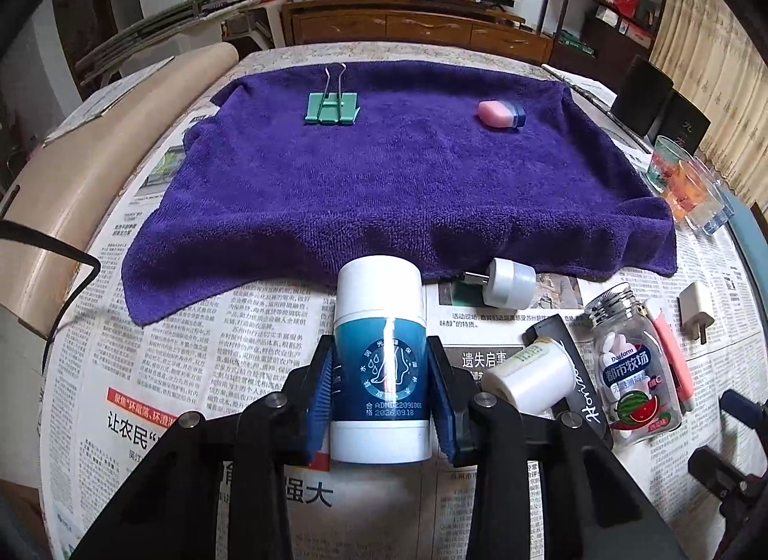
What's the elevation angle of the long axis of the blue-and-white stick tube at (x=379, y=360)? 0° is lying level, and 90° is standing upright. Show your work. Ends: upper (x=384, y=255); lower (x=375, y=463)
Axis, lower to upper (right, down, forward): x=0.04, y=-0.92, z=0.40
Up: x=0.02, y=-0.50, z=-0.86
Result: 7°
